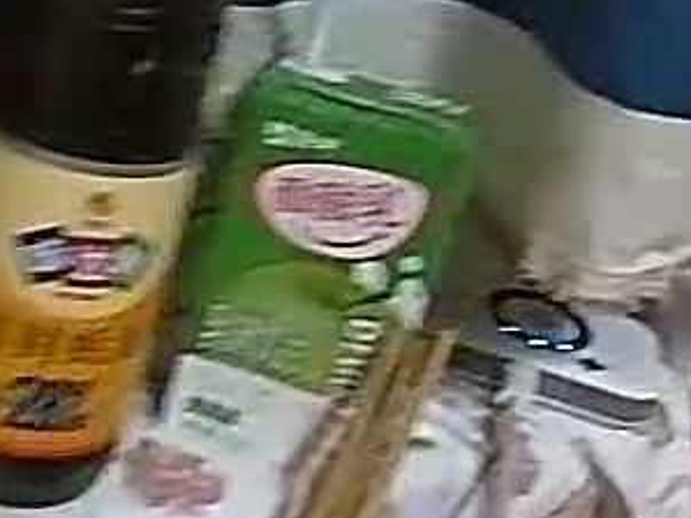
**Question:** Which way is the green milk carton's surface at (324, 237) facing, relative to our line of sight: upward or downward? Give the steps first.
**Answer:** Normal (right, down, forward): x=-0.11, y=0.37, z=-0.92
Result: downward

